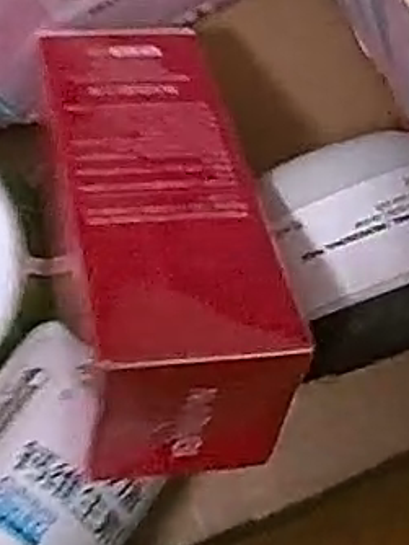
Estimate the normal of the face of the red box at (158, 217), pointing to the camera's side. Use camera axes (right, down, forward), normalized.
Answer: (0.17, -0.60, -0.78)
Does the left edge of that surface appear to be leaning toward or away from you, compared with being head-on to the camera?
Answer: toward me
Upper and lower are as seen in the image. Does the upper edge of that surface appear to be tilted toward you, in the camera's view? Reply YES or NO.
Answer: NO
